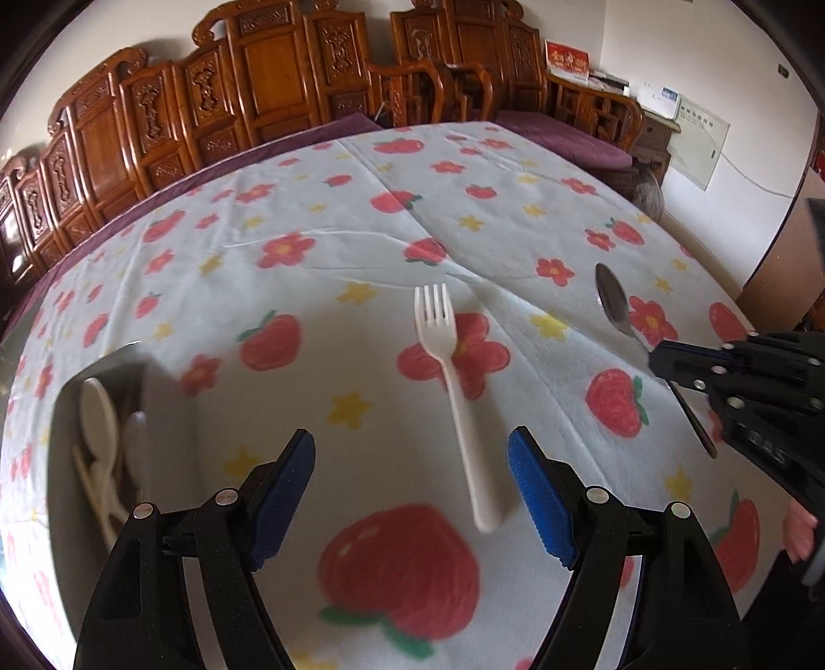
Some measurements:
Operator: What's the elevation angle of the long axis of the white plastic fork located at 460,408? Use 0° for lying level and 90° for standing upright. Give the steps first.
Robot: Ends: upper 424,284; lower 493,532
Axis, lower to upper (right, down, forward): [-0.19, -0.81, 0.56]
Up: [-0.02, -0.61, -0.80]
Result: 3°
